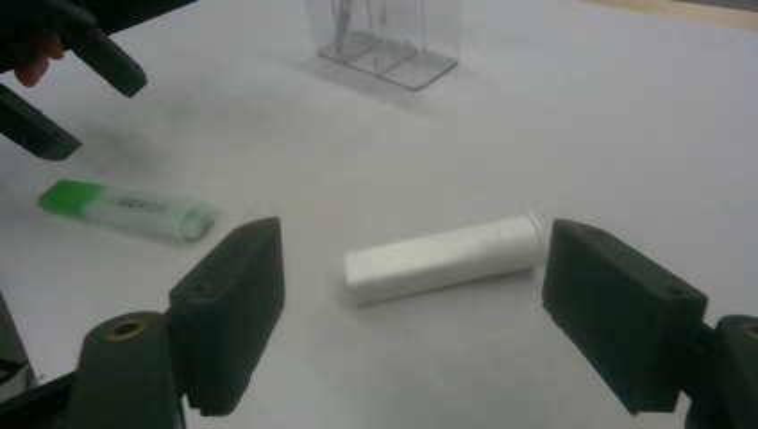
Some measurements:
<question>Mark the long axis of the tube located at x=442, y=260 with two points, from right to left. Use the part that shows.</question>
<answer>x=544, y=238 and x=345, y=281</answer>
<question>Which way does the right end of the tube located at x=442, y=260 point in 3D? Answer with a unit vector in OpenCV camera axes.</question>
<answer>[0.98, -0.21, 0.01]</answer>
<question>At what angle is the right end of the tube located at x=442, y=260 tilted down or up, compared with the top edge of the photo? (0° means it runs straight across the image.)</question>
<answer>12° up</answer>
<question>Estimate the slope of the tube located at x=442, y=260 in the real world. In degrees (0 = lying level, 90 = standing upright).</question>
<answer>2°</answer>
